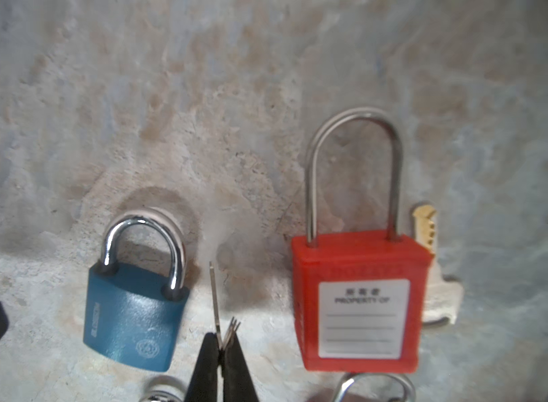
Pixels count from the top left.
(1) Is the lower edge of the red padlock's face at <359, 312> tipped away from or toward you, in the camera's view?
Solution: Away.
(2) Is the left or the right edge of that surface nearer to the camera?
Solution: Left.
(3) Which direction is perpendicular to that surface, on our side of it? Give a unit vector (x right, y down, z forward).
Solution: x=0.09, y=0.24, z=-0.97
